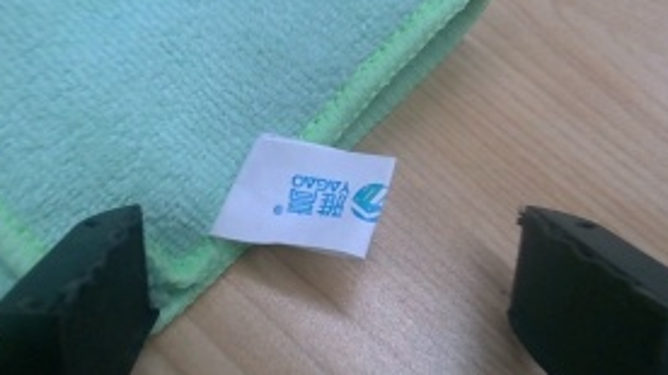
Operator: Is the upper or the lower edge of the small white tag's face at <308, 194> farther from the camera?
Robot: upper
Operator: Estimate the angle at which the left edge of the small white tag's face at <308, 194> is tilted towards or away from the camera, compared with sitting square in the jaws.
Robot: away by 6°
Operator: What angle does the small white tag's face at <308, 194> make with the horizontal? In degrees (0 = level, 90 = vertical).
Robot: 15°
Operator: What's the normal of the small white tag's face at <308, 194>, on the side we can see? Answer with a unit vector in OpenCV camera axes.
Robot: (0.00, -0.23, -0.97)
